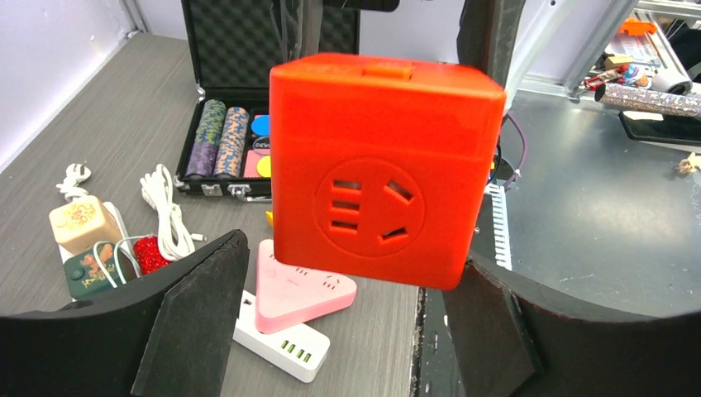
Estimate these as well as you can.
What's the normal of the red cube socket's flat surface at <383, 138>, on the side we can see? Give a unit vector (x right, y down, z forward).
[-0.17, 0.44, -0.88]

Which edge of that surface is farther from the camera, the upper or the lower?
Lower.

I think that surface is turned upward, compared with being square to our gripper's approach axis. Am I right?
Yes.

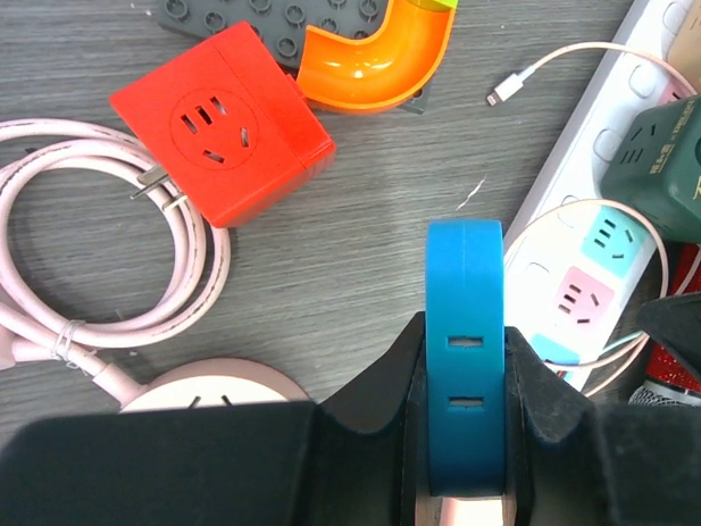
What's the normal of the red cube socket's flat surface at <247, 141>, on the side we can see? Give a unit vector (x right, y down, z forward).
[0.04, 0.08, -1.00]

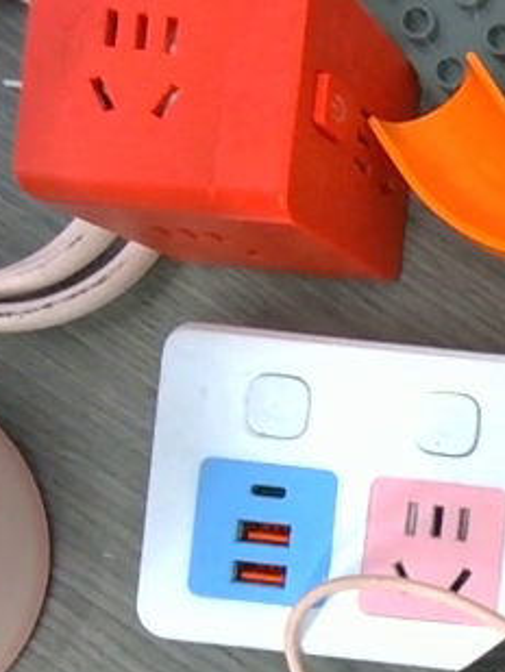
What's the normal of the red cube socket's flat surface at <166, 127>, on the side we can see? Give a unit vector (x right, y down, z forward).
[-0.50, -0.17, -0.85]

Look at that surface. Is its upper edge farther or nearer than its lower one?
Farther.

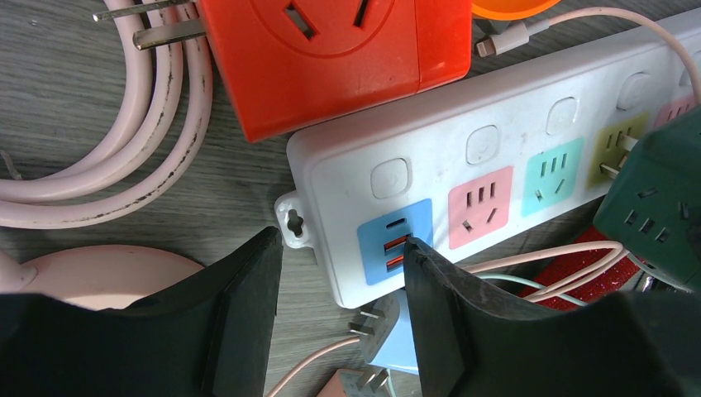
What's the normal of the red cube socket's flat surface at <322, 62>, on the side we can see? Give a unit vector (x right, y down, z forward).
[0.37, 0.48, -0.79]

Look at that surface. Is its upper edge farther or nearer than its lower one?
Nearer.

